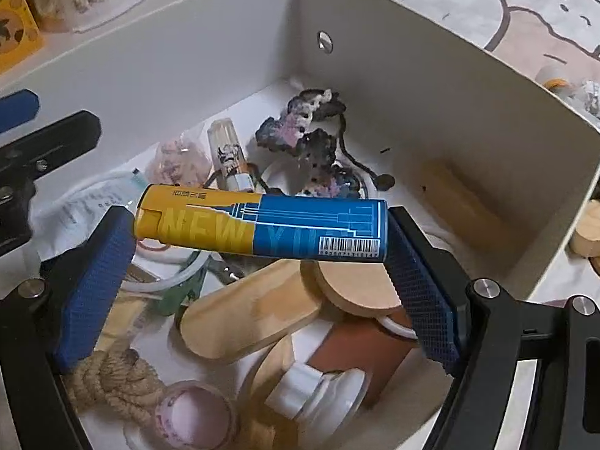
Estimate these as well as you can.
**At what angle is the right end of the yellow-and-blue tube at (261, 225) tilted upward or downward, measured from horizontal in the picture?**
5 deg downward

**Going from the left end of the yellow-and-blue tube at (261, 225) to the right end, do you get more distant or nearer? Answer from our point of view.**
Nearer

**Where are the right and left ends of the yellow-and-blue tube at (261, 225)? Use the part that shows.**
(387, 232) and (136, 209)

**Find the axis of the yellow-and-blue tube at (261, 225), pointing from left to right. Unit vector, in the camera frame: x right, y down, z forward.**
(0.99, 0.08, -0.11)

